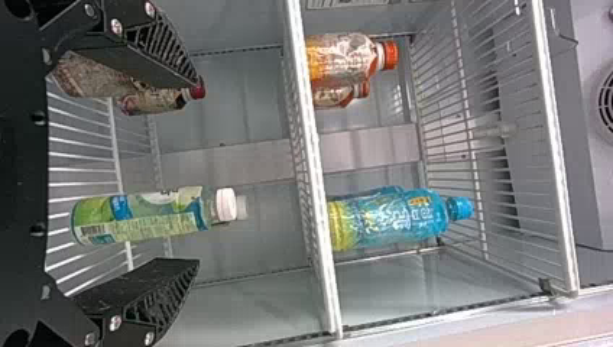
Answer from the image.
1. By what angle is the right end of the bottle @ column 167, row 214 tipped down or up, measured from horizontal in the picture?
up by 7 deg
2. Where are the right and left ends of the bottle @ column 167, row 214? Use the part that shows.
column 245, row 205 and column 71, row 225
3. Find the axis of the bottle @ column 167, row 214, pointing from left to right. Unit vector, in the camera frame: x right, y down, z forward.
[0.99, -0.11, 0.13]
